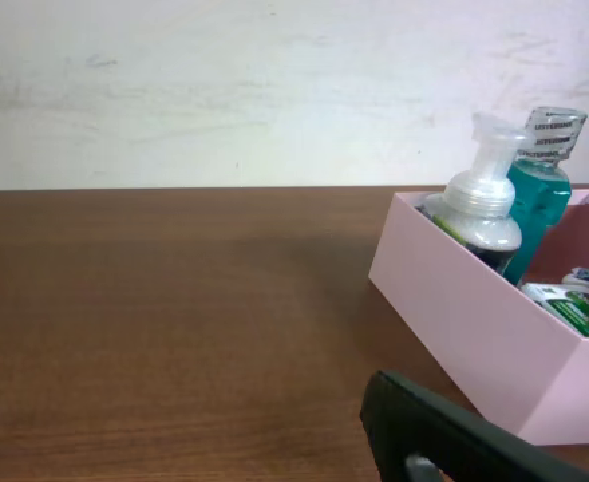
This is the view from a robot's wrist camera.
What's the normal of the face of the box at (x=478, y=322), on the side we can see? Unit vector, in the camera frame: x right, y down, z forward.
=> [-0.94, 0.05, -0.33]
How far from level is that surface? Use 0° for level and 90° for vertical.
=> 89 degrees
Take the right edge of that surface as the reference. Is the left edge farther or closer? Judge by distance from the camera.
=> farther
